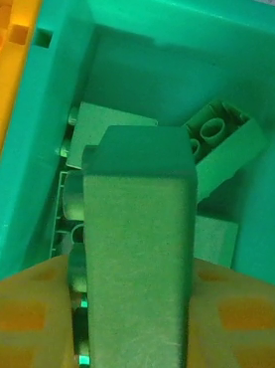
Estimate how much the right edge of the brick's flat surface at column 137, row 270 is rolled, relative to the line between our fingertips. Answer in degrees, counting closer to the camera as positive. 2
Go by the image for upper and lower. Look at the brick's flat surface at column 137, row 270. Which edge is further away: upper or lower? Lower
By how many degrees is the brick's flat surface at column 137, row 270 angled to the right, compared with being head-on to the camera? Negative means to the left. -1
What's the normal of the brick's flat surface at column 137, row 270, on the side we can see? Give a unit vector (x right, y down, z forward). (-0.02, 0.37, -0.93)
